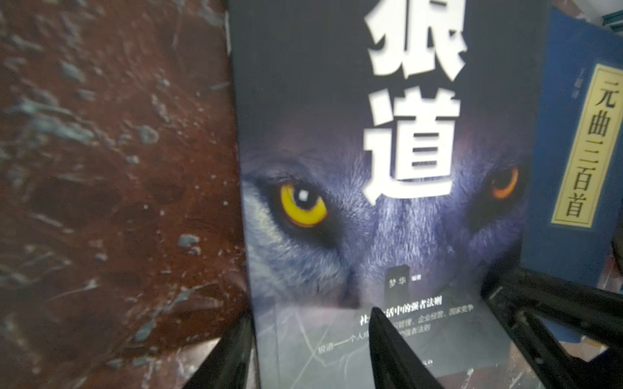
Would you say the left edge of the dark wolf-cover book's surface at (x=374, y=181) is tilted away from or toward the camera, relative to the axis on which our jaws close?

toward

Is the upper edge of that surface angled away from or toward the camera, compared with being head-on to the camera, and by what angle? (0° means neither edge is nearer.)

10 deg toward

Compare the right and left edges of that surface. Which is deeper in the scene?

right

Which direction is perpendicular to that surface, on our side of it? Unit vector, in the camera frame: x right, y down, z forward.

[0.30, 0.19, -0.94]

